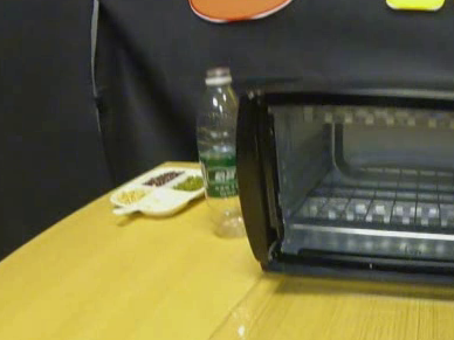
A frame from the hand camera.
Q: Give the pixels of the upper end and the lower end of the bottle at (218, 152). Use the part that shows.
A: (217, 67) and (227, 237)
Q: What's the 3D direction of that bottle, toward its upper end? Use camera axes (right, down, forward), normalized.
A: [-0.08, -0.98, -0.19]
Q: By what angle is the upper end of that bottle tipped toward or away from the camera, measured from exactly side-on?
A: 9 deg toward
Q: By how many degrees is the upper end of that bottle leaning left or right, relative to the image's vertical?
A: 3 deg left
